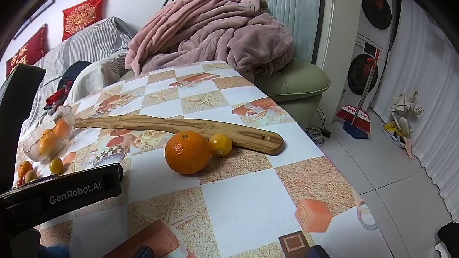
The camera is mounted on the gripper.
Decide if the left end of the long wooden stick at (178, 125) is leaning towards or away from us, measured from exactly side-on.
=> away from us
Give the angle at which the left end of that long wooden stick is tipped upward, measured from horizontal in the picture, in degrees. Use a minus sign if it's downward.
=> 6
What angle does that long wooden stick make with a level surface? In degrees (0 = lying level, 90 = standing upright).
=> 0 degrees
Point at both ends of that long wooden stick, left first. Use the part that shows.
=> (74, 123) and (283, 143)
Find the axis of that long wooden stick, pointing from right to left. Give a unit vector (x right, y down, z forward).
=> (-0.95, -0.16, 0.27)
